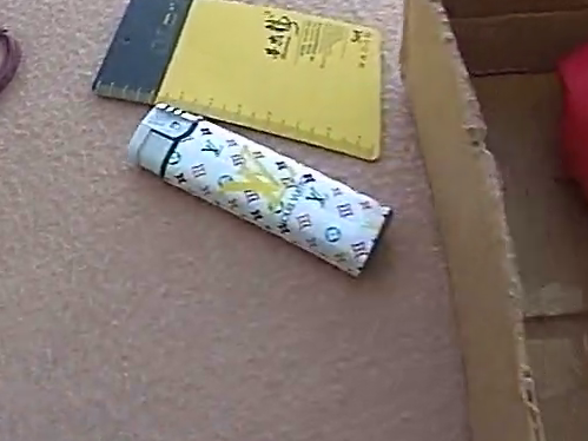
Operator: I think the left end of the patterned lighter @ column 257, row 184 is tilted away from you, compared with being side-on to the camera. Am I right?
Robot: yep
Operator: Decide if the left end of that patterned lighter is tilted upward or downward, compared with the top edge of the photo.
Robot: up
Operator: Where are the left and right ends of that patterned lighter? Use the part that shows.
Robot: column 137, row 124 and column 373, row 249
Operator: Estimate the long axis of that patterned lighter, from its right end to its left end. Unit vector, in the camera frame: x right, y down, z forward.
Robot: (-0.86, -0.45, 0.22)
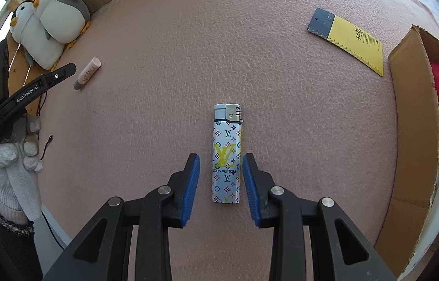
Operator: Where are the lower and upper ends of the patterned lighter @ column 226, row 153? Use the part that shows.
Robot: column 224, row 203 and column 228, row 103
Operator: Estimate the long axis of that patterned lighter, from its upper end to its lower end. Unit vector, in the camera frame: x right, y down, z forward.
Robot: (-0.04, 1.00, 0.01)
